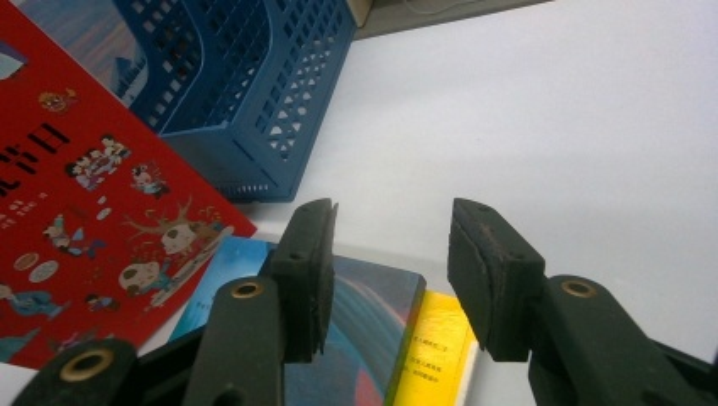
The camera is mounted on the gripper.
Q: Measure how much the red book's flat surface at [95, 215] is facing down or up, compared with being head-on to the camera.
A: 22° down
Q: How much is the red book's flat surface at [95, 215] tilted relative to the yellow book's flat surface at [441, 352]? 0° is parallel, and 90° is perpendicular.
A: 85°
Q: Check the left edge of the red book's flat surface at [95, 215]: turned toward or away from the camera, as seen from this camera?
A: toward
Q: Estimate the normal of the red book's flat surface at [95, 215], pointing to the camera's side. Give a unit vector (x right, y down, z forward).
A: [0.68, 0.35, -0.65]
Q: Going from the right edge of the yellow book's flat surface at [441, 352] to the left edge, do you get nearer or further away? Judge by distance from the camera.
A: further away
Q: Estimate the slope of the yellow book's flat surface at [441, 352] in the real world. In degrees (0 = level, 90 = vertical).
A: 2°
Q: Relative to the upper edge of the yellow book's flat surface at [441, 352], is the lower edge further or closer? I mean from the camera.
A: closer
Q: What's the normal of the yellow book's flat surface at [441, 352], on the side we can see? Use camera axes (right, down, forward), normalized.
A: [-0.33, -0.53, -0.78]
